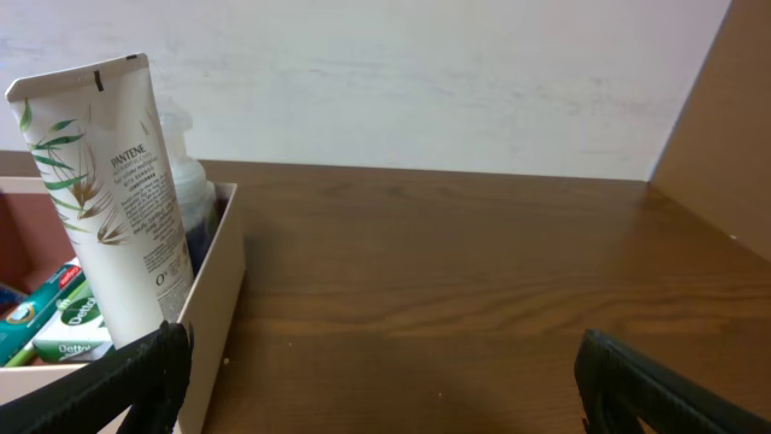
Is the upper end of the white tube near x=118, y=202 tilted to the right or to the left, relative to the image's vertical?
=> left
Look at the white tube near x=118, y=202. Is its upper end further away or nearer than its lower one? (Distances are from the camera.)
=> nearer
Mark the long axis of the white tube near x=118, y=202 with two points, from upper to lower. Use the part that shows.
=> x=74, y=55 and x=158, y=332
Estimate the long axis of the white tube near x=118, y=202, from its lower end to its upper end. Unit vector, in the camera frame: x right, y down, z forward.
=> [-0.01, -0.92, -0.40]
